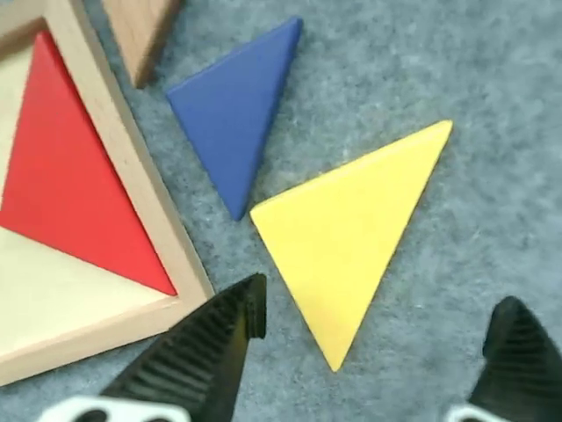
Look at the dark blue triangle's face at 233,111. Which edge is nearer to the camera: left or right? Right
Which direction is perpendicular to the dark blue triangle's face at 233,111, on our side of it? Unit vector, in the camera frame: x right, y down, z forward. (-0.13, 0.26, -0.96)
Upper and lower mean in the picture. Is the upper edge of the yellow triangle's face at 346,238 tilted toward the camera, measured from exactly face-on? Yes
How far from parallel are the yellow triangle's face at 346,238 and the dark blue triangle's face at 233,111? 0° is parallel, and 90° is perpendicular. 2°
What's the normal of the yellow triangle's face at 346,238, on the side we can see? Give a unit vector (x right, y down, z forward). (-0.16, 0.28, -0.95)
